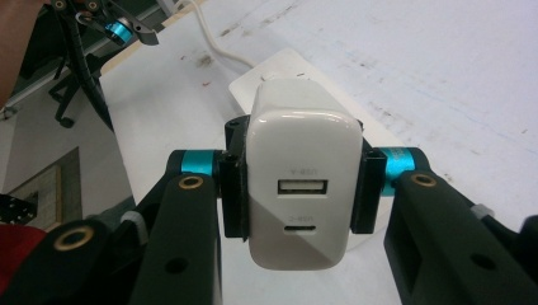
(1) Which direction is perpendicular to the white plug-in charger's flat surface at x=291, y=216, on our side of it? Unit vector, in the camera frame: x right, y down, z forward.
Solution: (-0.01, 0.37, -0.93)
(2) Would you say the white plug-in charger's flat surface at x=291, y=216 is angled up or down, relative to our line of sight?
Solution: down
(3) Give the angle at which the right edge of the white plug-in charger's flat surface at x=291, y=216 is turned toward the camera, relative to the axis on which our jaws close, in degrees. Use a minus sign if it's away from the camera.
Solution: 1
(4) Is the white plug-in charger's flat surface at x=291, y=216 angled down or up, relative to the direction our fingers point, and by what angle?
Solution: down by 4°
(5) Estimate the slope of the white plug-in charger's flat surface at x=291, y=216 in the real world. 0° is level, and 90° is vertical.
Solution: 57°
